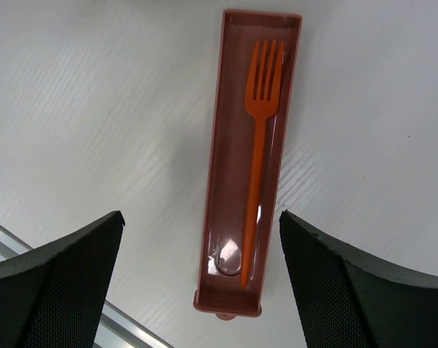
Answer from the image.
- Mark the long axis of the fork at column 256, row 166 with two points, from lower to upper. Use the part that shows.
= column 243, row 288 and column 269, row 40
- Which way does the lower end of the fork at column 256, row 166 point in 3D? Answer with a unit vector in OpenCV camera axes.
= [-0.07, 0.98, 0.20]
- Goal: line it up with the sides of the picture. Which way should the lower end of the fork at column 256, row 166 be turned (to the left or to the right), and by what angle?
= Turn it right by 6 deg
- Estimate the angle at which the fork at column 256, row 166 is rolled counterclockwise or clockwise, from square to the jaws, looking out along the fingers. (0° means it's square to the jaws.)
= CW by 4 deg
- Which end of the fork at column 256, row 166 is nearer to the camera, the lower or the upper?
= Upper
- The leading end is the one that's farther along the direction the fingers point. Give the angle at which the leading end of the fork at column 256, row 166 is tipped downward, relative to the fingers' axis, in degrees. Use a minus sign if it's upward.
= -52
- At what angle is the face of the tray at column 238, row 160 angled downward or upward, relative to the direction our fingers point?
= Up by 37 deg
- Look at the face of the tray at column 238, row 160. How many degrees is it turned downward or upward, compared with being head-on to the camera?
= Down by 9 deg
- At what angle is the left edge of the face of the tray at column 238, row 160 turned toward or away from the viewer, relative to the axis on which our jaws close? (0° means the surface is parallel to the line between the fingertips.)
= Away by 5 deg
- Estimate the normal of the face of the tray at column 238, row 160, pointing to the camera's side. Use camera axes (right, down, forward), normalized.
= [-0.03, 0.21, -0.98]
